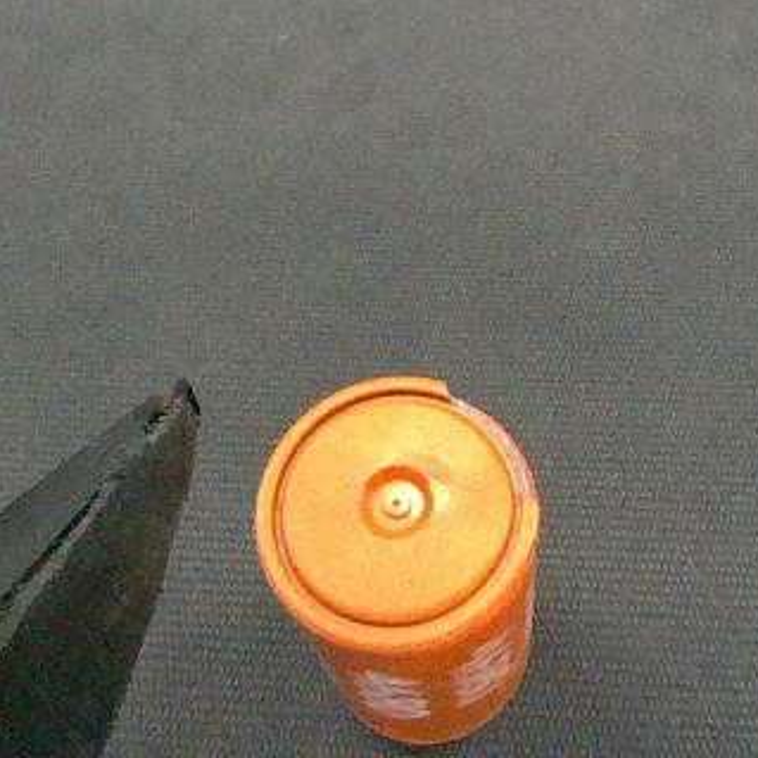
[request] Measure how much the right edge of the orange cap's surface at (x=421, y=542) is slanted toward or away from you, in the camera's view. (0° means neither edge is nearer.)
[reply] 3 deg toward
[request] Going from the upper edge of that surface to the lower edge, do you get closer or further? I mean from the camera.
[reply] closer
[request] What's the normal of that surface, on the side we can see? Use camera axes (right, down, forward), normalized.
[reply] (-0.08, -0.50, -0.87)
